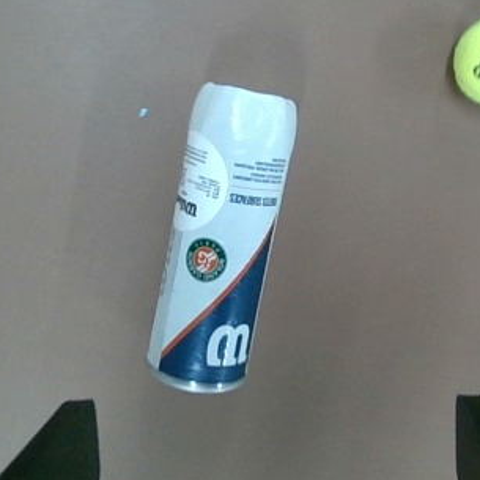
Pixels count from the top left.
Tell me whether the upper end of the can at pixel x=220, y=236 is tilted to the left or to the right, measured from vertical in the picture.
To the right.
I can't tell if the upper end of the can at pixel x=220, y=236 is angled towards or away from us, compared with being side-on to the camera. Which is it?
Towards us.
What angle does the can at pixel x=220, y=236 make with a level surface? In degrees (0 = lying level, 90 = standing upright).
3°.
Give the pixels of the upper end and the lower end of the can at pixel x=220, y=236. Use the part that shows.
x=247, y=89 and x=192, y=391
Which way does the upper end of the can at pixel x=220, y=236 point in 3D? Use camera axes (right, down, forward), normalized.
[0.17, -0.97, -0.19]
